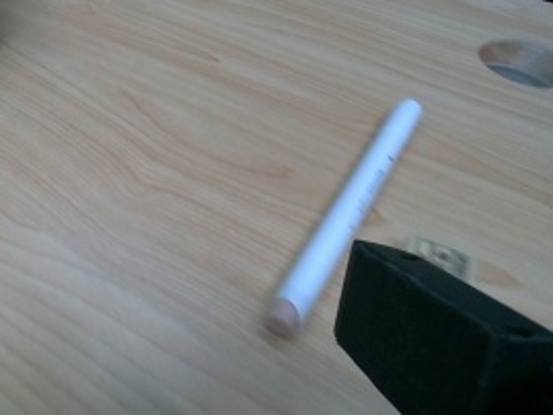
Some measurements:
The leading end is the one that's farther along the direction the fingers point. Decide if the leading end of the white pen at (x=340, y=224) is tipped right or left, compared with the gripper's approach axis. Right.
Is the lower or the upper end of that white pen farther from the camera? Upper.
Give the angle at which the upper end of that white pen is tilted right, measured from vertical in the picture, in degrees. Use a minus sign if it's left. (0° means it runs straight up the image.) 31
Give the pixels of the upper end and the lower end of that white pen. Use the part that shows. (x=415, y=101) and (x=275, y=332)
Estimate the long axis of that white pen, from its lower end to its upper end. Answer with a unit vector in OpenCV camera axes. [0.41, -0.59, 0.69]
